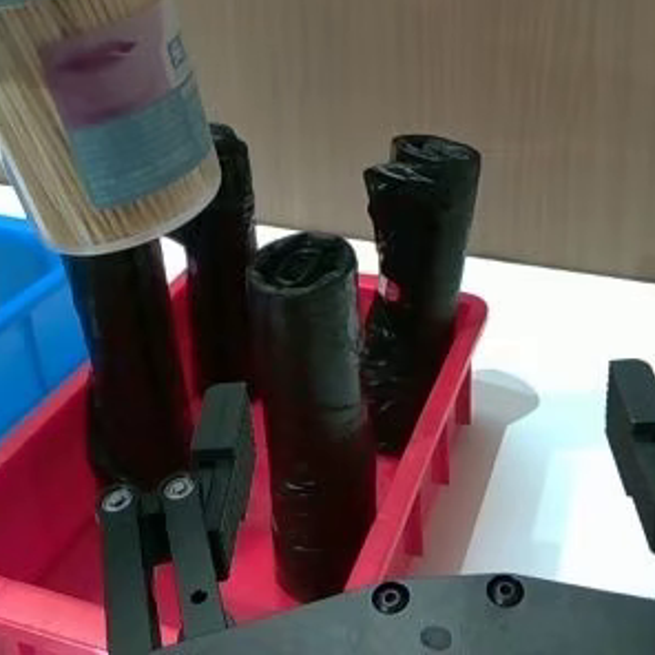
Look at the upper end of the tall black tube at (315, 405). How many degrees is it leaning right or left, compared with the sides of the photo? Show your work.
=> Ends: upper (297, 234); lower (334, 596)
Result: left by 6°
